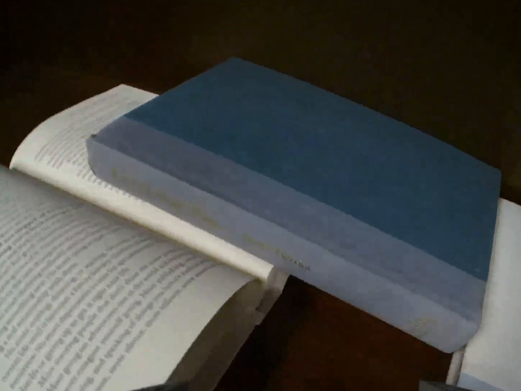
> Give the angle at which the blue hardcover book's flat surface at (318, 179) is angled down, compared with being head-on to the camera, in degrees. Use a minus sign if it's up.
-54
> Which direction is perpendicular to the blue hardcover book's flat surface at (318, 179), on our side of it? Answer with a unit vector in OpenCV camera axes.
x=0.09, y=-0.76, z=-0.64
